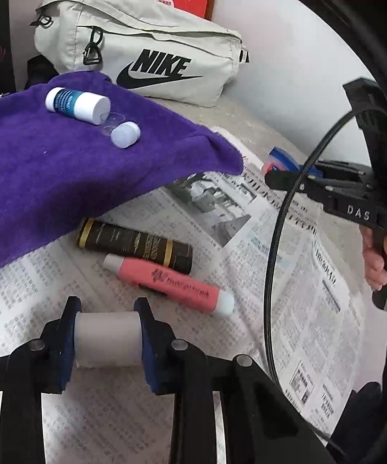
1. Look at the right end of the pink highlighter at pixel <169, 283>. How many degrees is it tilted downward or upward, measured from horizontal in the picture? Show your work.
Ends: right <234, 308>; left <105, 257>
Result: down by 22 degrees
